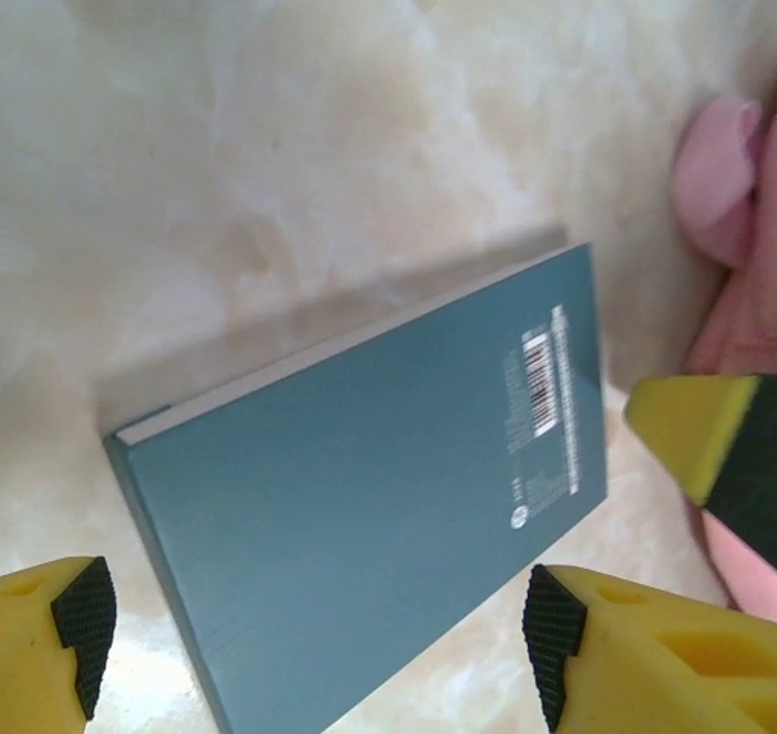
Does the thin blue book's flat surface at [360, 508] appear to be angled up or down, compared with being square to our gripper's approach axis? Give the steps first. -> Normal (right, down, forward): x=0.65, y=0.13, z=-0.75
Fingers: x=-0.10, y=-0.43, z=0.90
Result: up
